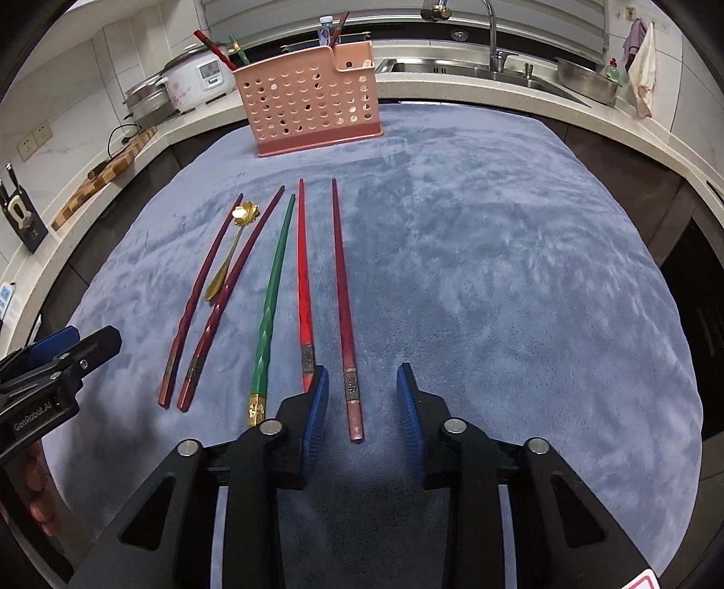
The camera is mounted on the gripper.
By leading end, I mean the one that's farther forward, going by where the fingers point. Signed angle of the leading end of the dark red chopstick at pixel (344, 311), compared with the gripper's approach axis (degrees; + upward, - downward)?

40

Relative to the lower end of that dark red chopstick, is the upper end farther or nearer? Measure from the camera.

farther

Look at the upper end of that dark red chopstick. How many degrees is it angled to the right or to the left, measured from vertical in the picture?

5 degrees left

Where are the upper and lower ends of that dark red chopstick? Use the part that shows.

(334, 179) and (358, 443)

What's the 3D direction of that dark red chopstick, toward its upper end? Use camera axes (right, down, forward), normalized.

(-0.11, -0.79, 0.61)

